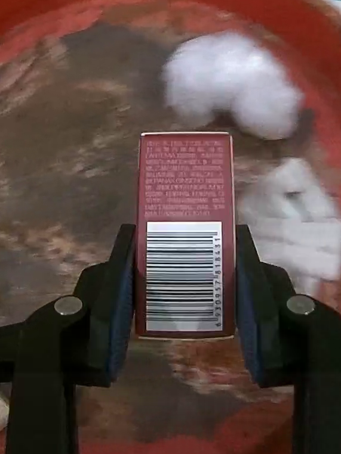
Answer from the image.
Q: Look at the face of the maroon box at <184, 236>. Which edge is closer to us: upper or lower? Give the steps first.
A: Normal (right, down, forward): x=-0.03, y=-0.18, z=-0.98
Result: Lower.
